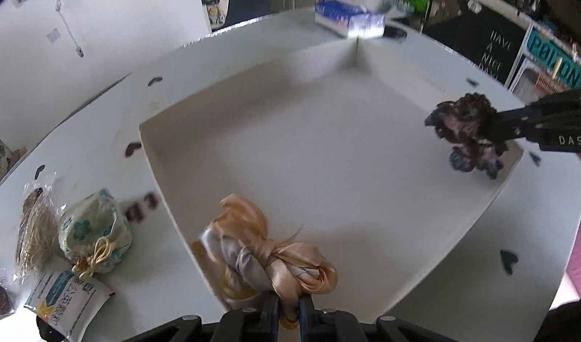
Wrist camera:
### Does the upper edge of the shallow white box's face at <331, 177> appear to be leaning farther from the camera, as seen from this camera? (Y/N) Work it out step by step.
Normal (right, down, forward): (-0.04, -0.63, -0.78)
Result: Y

